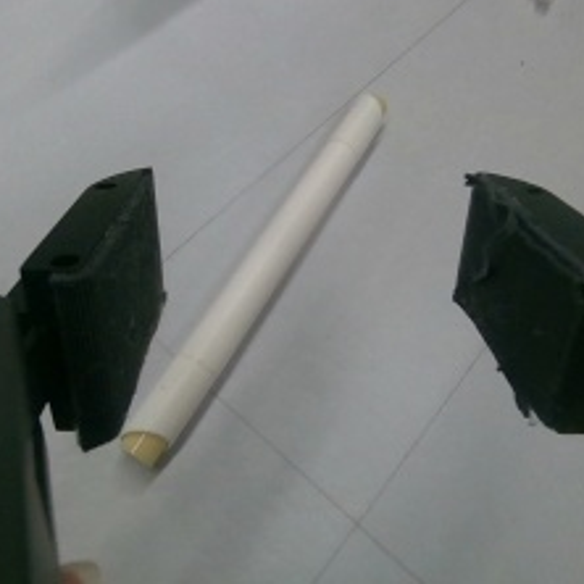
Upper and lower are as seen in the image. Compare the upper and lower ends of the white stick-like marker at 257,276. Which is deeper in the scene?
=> Upper.
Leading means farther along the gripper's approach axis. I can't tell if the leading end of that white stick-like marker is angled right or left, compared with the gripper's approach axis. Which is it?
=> Right.
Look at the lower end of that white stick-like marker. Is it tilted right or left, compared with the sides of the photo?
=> Left.
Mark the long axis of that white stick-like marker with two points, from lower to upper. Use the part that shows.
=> 133,458 and 379,98
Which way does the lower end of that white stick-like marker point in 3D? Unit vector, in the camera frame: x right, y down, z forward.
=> [-0.48, 0.76, -0.44]
